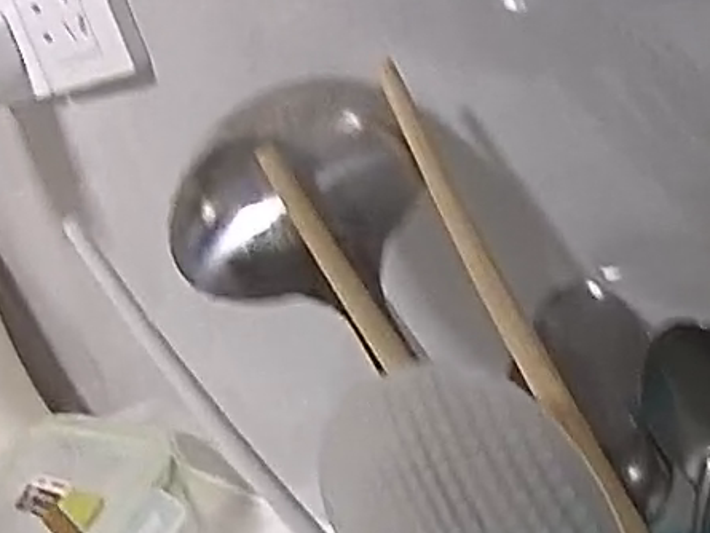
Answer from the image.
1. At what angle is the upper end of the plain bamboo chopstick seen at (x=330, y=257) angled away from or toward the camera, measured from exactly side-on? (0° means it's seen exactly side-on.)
7° away from the camera
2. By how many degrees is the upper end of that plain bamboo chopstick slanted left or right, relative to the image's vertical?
31° left
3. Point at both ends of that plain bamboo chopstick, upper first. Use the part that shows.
(x=263, y=143) and (x=401, y=370)
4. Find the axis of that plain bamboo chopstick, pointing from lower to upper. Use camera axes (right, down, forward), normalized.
(-0.54, -0.84, 0.10)
